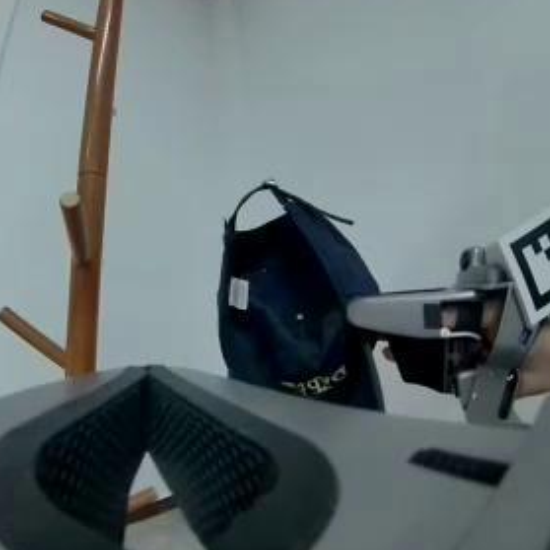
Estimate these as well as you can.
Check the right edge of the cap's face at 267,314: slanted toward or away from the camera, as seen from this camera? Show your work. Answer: Normal (right, down, forward): [-0.15, -0.03, -0.99]
Result: Toward the camera.
